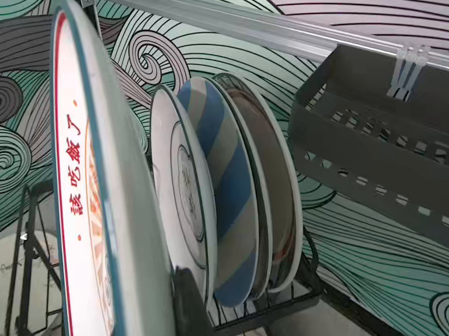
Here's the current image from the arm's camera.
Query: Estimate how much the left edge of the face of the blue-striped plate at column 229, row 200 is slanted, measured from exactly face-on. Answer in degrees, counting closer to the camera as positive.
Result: -58
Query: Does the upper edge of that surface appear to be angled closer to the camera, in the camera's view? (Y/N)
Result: Y
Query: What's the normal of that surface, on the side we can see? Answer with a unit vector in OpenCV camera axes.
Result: [-0.85, 0.10, -0.52]
